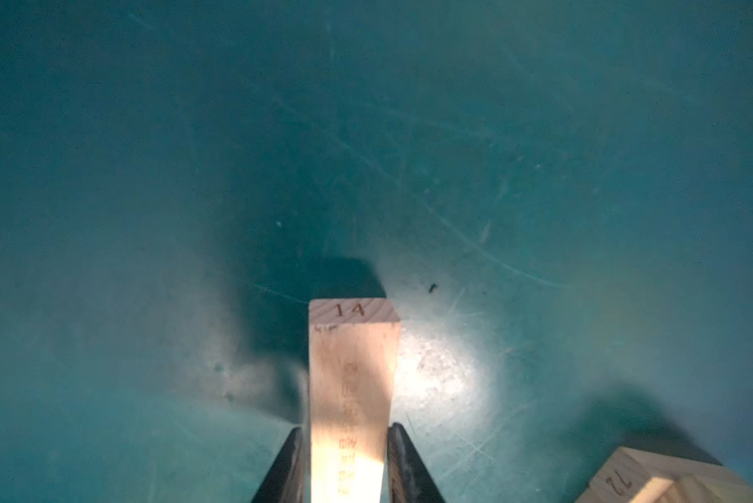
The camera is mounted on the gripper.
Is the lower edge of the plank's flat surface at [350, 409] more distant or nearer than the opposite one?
More distant.
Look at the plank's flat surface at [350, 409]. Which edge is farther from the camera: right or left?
Right.
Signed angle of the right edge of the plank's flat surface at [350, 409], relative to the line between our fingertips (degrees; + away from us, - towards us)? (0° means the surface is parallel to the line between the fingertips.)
4
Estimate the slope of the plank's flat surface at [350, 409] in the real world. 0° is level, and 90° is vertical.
2°.
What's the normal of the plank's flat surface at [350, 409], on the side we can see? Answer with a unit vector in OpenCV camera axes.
[0.19, 0.27, -0.94]
